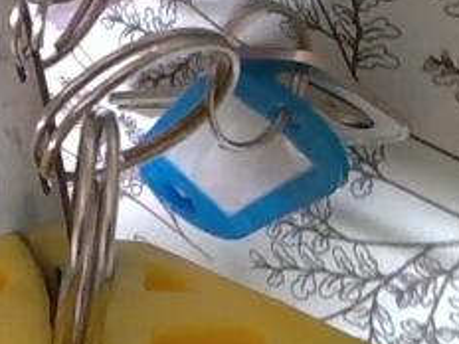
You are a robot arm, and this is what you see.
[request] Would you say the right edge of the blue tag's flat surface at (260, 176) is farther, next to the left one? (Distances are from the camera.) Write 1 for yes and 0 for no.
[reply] 0
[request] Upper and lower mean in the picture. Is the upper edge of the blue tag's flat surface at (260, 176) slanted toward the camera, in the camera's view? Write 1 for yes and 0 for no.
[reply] 1
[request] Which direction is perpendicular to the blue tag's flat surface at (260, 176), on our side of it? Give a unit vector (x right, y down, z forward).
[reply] x=-0.58, y=0.36, z=-0.73
